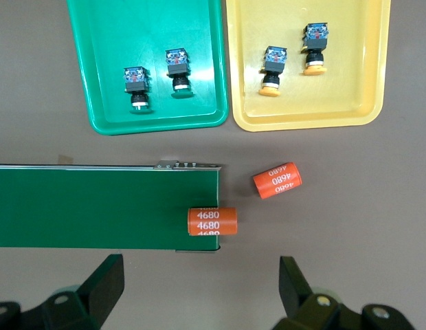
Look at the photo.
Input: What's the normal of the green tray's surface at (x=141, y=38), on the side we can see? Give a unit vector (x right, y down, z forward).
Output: (-0.04, 0.22, -0.98)
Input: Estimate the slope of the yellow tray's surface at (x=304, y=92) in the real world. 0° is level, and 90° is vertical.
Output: 0°
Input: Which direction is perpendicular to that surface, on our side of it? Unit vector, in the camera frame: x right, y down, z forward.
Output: (-0.04, 0.23, -0.97)
